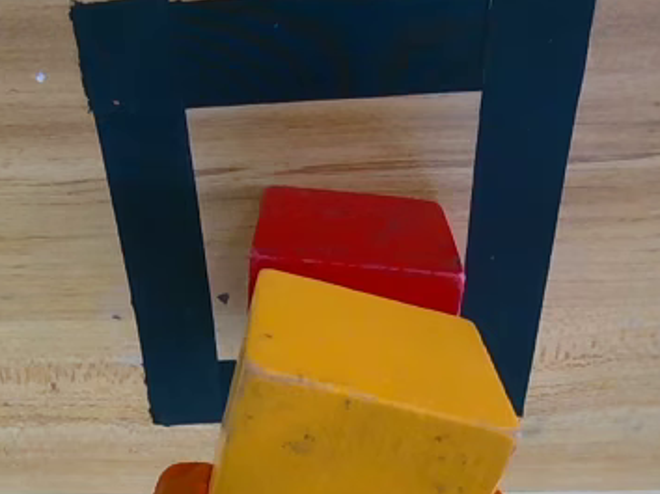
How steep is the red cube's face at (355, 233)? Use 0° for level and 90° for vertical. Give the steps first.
Normal (right, down, forward): (0.09, -0.92, -0.39)
Up: (0.00, 0.38, -0.92)
Result: 89°.
